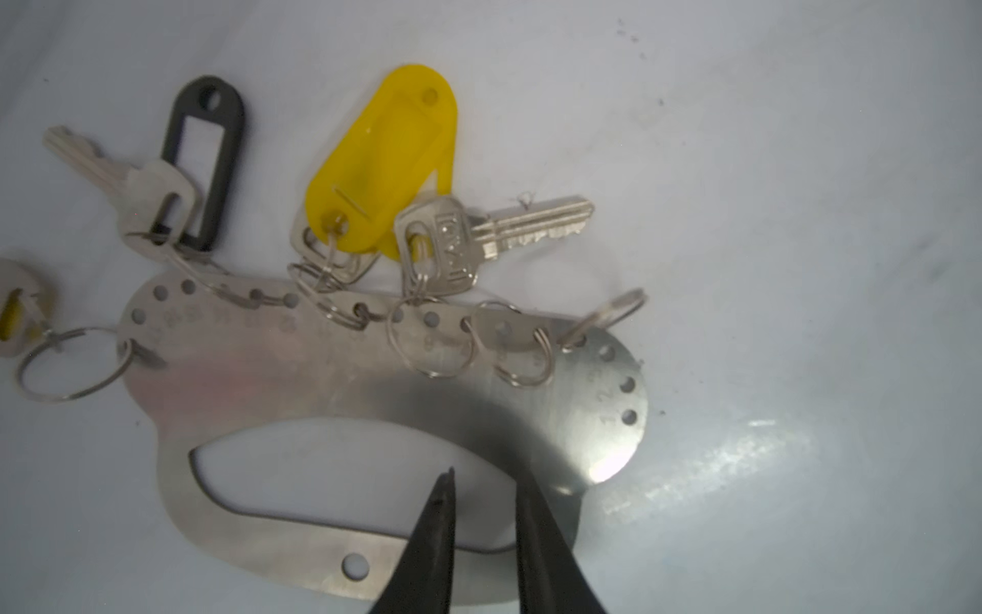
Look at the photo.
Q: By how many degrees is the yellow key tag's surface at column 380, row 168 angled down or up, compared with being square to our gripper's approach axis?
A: Up by 27 degrees.
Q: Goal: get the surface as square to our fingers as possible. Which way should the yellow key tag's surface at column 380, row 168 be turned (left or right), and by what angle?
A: Turn it left by 2 degrees.
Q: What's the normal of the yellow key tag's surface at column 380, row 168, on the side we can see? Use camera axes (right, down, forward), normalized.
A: (0.06, 0.01, -1.00)
